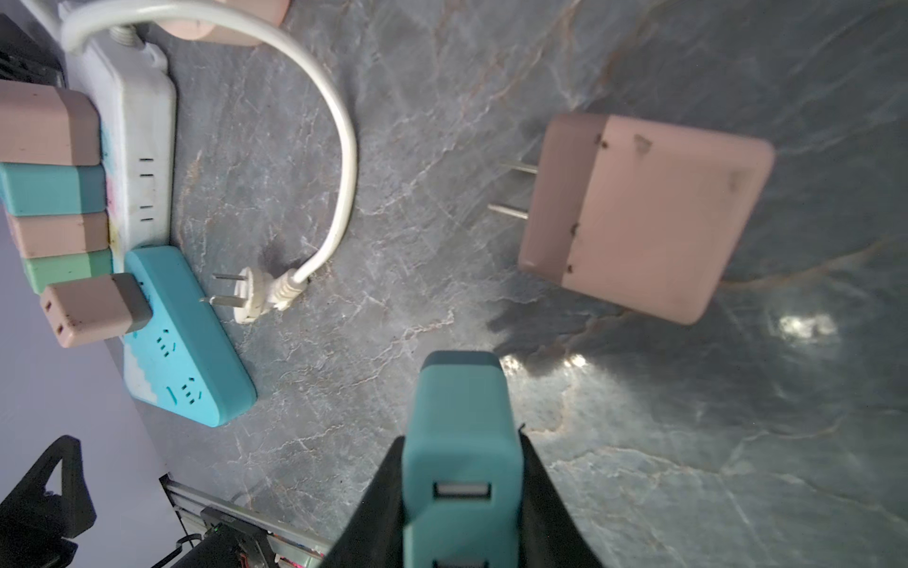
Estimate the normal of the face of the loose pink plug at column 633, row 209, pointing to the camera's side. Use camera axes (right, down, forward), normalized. x=-0.49, y=0.26, z=-0.83
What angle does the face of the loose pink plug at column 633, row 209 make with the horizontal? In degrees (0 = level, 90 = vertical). 2 degrees.
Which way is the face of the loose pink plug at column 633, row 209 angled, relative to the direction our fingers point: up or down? Up.
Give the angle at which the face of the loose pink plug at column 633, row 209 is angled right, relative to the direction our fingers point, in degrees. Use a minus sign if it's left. -29
